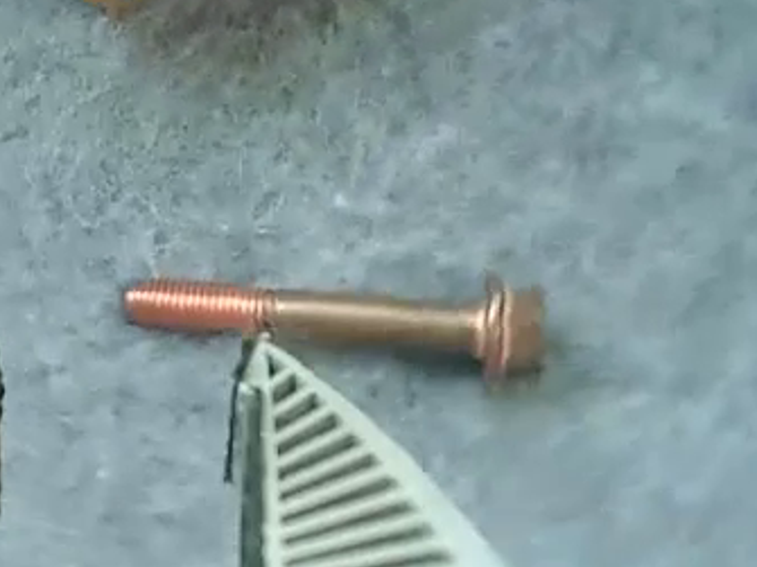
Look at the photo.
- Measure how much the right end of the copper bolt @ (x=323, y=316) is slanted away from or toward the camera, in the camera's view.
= 7° toward the camera.
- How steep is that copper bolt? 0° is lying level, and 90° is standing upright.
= 3°.
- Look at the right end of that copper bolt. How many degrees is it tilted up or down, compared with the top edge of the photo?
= 5° down.
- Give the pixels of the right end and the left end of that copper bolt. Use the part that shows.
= (x=544, y=336) and (x=124, y=299)
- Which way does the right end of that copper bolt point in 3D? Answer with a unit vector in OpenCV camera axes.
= x=0.99, y=0.07, z=-0.08
